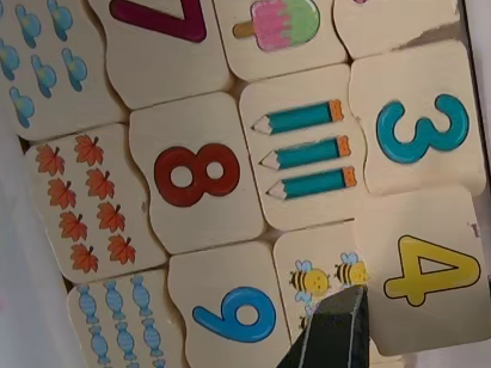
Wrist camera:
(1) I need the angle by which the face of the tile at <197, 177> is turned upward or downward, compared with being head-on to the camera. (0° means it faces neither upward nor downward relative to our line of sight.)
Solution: down by 2 degrees
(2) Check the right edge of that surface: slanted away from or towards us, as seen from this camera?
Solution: towards
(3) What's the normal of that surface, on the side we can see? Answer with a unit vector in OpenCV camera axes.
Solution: x=-0.31, y=0.04, z=-0.95
